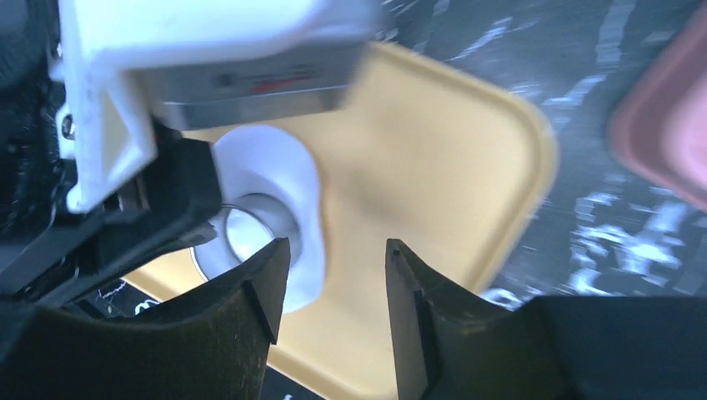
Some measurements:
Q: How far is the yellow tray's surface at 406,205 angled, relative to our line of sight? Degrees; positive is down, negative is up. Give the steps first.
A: Normal (right, down, forward): [-0.28, 0.25, -0.93]
Result: 16
